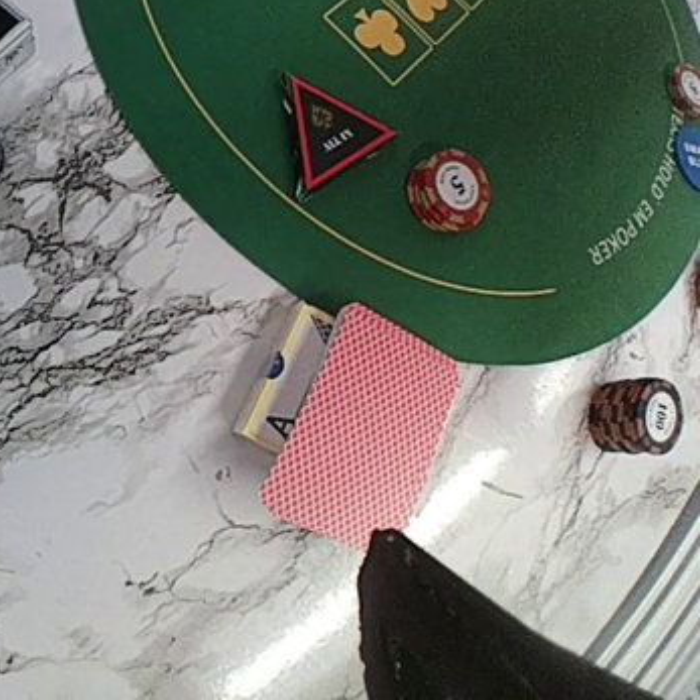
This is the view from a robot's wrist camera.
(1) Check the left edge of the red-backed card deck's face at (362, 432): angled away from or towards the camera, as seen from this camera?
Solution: towards the camera
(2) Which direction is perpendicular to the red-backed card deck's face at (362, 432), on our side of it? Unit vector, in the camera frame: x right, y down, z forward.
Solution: x=0.38, y=-0.10, z=-0.92
